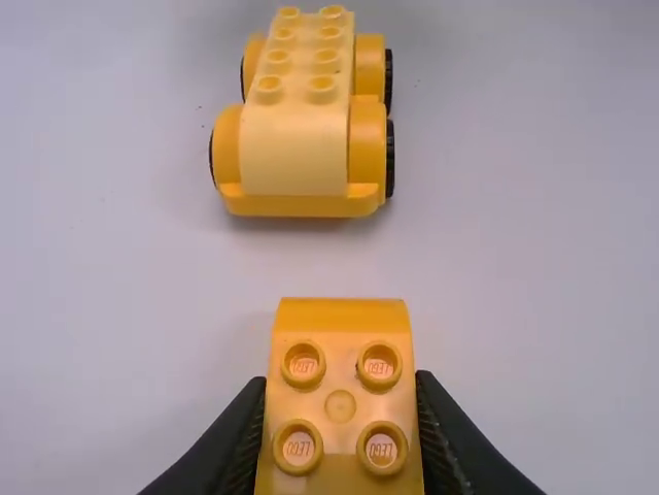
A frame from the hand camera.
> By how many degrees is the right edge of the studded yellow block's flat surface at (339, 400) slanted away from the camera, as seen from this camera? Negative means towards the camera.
-1
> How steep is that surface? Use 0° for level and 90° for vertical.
6 degrees
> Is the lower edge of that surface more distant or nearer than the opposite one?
Nearer
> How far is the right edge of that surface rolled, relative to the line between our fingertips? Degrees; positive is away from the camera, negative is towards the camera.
-1
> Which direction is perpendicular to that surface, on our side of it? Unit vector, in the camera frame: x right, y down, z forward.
[-0.04, -0.51, -0.86]
